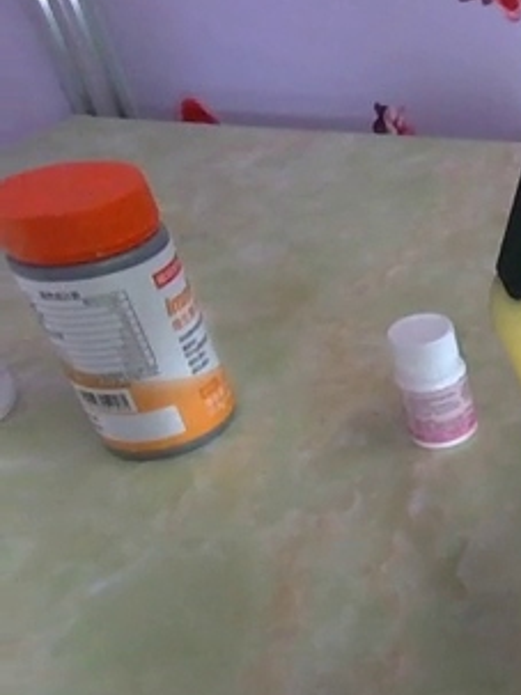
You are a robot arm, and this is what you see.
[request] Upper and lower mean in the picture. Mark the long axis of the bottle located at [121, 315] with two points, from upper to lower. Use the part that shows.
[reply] [60, 164] and [176, 453]
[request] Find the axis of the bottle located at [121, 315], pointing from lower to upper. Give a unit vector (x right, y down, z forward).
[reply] (-0.22, -0.87, -0.44)
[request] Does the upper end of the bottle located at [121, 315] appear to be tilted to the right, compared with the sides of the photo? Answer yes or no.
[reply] no
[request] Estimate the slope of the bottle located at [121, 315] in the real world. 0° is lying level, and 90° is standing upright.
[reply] 87 deg
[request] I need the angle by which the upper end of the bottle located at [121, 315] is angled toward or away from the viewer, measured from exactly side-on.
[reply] 23 deg toward
